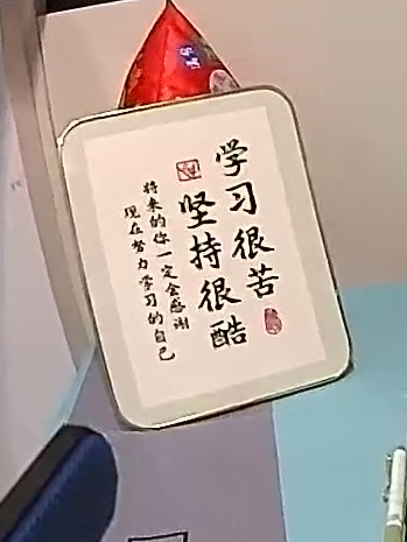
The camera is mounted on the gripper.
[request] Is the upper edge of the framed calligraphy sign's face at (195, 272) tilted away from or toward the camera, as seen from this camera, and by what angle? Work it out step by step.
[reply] Normal (right, down, forward): (0.10, -0.07, -0.99)
Result: 4° away
